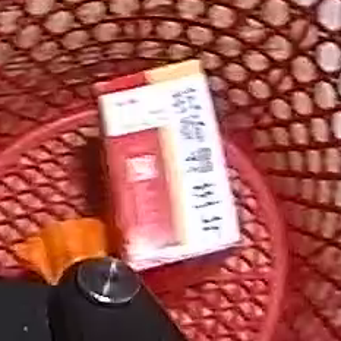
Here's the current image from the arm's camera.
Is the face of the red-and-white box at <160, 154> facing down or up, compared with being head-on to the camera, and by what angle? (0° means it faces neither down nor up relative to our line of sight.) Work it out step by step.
Normal (right, down, forward): [0.21, -0.41, -0.89]
Result: 26° up

